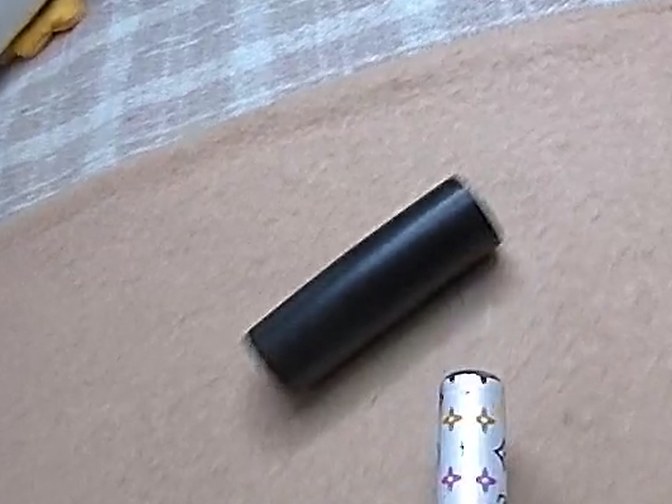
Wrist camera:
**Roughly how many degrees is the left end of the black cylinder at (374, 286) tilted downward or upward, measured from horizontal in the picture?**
38° downward

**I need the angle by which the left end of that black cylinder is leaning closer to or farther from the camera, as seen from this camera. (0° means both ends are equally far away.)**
1° closer to the camera

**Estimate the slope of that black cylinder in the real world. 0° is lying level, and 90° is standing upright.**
0°

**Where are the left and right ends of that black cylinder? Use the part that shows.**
(269, 369) and (481, 206)

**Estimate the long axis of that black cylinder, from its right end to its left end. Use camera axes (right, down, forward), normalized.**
(-0.79, 0.61, 0.00)

